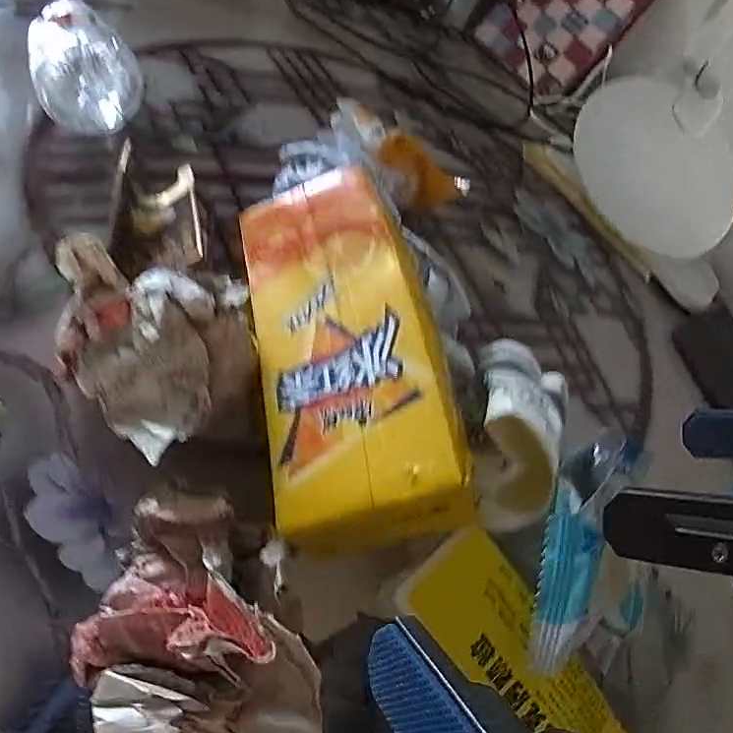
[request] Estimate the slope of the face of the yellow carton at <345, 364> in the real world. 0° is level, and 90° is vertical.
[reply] 42 deg
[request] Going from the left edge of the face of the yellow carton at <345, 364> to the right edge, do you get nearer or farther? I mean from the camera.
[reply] nearer
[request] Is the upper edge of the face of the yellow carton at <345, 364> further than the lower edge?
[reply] yes
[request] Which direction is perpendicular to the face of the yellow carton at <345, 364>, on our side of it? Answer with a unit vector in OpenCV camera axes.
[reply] x=-0.29, y=-0.50, z=-0.82
